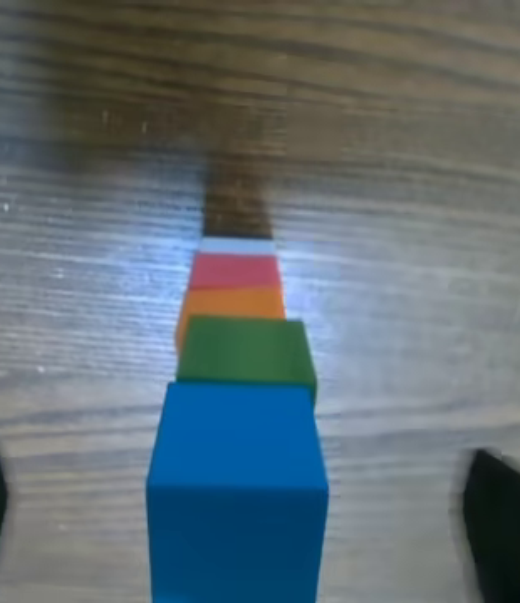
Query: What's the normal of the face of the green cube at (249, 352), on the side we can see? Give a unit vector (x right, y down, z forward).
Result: (0.05, -0.88, -0.47)
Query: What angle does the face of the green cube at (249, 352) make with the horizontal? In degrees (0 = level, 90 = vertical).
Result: 84°
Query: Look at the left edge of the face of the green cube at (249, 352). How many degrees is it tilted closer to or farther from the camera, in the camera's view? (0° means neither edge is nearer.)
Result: Closer by 5°
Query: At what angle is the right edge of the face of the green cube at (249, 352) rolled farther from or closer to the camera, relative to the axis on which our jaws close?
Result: Farther by 1°
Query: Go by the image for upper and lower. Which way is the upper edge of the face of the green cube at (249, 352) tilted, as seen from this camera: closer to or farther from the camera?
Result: Farther
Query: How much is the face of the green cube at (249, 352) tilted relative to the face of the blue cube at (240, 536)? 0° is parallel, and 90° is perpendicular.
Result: 81°
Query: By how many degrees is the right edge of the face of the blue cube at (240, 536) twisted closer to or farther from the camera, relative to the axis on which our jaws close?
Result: 0°
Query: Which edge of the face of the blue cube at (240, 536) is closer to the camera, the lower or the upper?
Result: Upper
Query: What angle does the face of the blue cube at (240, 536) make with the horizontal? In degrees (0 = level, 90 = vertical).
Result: 3°
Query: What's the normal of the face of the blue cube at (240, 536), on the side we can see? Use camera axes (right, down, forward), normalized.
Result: (0.03, 0.34, -0.94)
